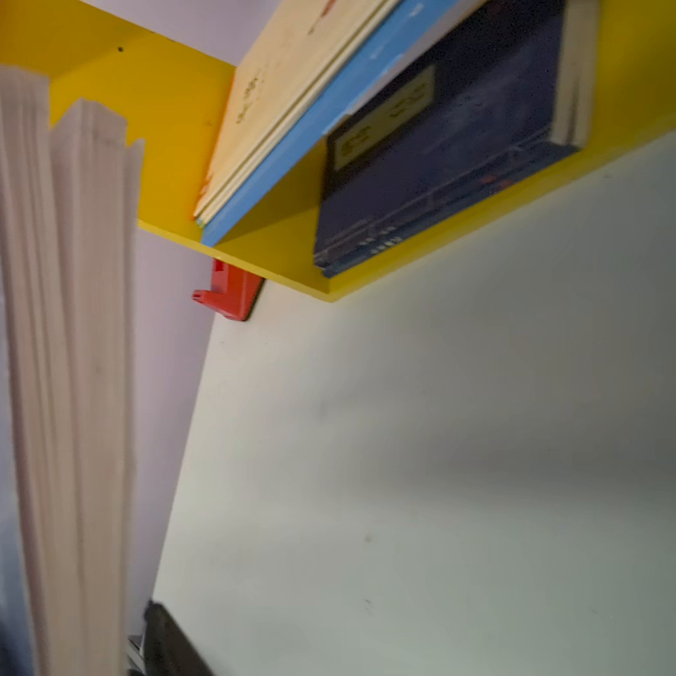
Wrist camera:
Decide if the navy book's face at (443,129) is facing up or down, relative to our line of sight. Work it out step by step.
Normal (right, down, forward): (-0.76, -0.29, -0.59)
Result: up

